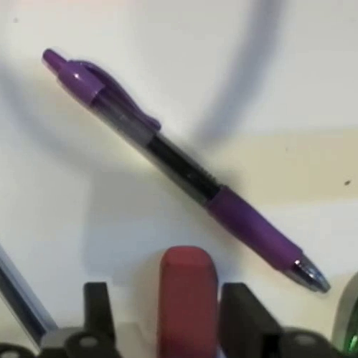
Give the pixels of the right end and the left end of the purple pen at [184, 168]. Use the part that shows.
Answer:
[326, 292] and [46, 47]
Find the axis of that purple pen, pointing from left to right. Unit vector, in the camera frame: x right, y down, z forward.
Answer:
(0.75, 0.66, -0.06)
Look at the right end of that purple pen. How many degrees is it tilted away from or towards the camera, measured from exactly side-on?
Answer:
4° towards the camera
